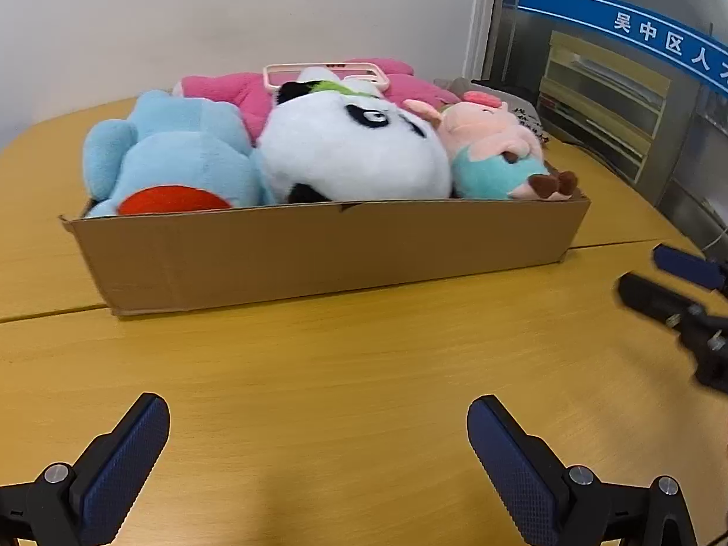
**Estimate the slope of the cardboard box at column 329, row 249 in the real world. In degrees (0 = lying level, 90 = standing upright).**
1 degree.

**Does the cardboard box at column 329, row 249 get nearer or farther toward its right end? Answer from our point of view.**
Farther.

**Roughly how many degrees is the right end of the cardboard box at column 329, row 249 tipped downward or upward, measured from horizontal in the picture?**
Upward by 6 degrees.

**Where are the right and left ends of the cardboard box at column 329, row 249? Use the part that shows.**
column 591, row 230 and column 68, row 281

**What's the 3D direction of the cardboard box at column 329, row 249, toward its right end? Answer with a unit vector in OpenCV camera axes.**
[0.93, -0.11, 0.35]

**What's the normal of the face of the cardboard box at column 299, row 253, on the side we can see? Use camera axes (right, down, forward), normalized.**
[0.31, 0.72, -0.63]

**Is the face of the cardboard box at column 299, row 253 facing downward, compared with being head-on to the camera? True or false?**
True.

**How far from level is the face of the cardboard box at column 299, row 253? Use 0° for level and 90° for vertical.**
85 degrees.

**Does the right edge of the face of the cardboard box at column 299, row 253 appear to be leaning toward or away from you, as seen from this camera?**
Away from me.

